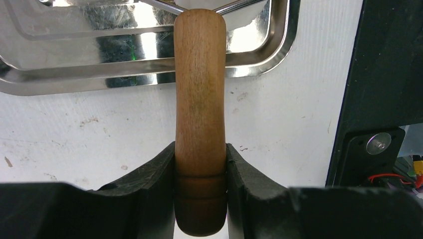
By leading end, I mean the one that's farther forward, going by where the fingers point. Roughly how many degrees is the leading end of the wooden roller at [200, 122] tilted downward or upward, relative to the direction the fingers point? upward by 39 deg
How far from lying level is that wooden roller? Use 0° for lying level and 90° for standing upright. 28 deg
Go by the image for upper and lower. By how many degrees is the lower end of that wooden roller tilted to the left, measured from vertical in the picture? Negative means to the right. -1
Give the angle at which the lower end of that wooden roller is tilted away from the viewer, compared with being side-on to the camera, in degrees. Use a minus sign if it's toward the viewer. -1
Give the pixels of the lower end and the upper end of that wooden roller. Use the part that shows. [203, 235] and [198, 9]
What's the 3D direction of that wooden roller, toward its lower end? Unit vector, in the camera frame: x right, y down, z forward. [0.02, 1.00, -0.02]
